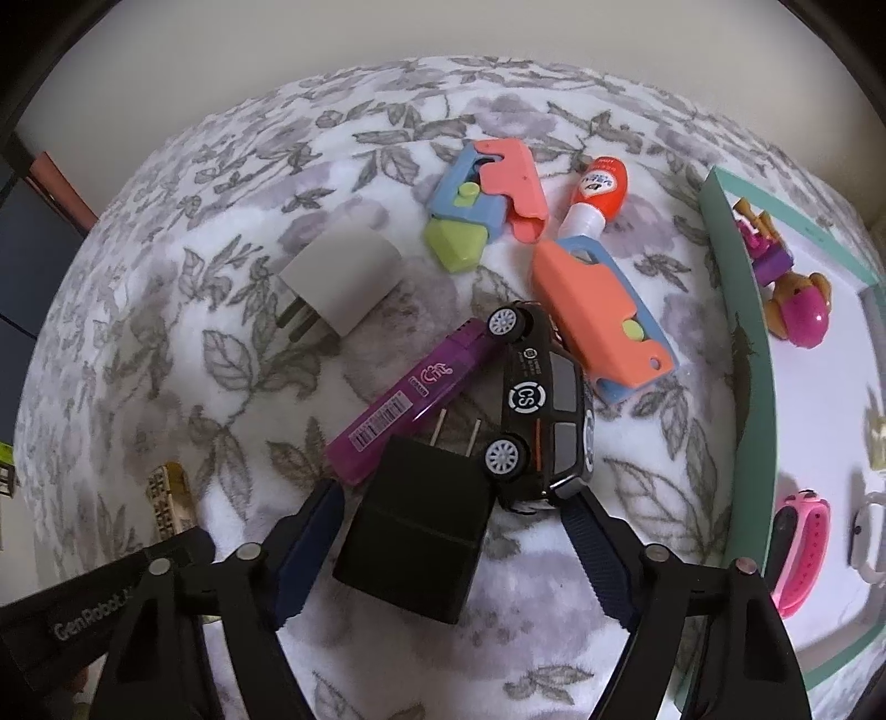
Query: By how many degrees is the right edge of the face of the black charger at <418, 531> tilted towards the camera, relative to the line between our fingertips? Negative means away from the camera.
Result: 4
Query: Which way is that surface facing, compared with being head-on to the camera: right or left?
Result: Left
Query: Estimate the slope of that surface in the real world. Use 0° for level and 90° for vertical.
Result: 5°
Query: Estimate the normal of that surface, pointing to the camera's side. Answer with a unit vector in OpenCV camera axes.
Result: [-0.09, -0.46, -0.88]
